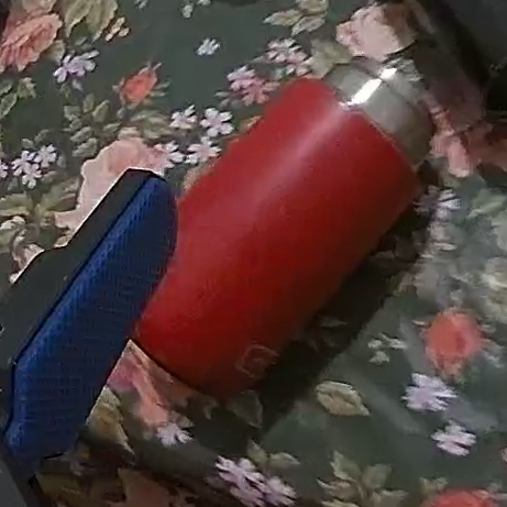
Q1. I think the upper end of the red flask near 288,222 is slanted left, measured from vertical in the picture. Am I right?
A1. No.

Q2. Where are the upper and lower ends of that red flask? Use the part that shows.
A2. 407,68 and 170,373

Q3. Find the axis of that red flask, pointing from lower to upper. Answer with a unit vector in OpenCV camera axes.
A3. [0.61, -0.79, 0.00]

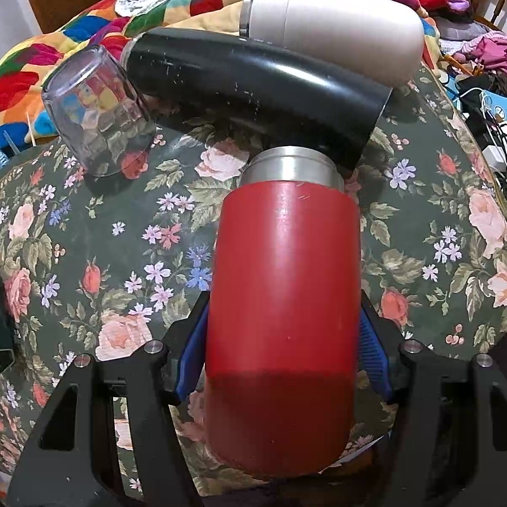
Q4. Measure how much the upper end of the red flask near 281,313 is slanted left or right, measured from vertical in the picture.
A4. Right by 3 deg.

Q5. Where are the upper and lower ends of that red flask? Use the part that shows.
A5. 290,146 and 271,476

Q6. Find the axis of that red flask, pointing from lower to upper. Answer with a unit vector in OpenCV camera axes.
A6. [0.09, -0.97, 0.21]

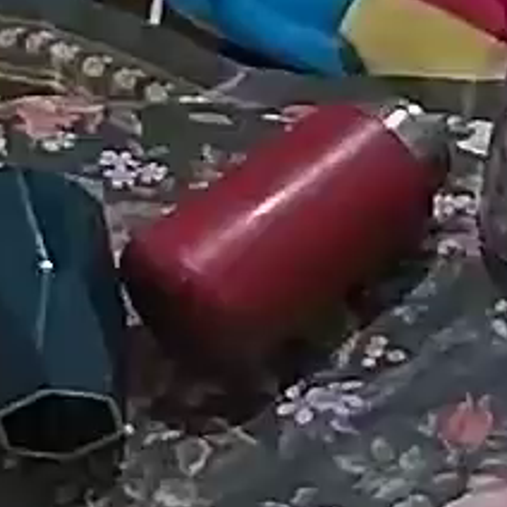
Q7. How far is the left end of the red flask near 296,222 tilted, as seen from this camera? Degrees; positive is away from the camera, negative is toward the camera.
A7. -28

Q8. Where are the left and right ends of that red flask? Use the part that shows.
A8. 153,328 and 436,112

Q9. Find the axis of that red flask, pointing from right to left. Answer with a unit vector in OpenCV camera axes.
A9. [-0.70, 0.57, -0.43]

